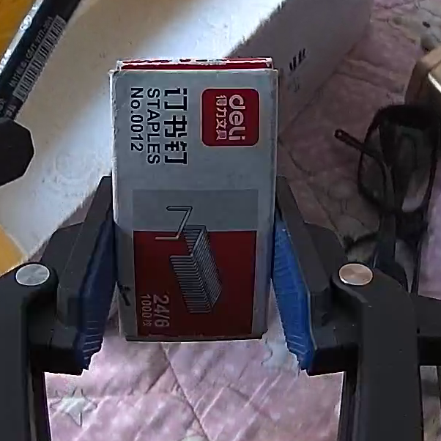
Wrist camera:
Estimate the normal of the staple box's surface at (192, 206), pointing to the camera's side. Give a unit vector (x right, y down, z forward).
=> [0.03, 0.29, -0.96]
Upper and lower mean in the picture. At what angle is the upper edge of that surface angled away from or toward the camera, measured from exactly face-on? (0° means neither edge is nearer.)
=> 15 degrees toward the camera
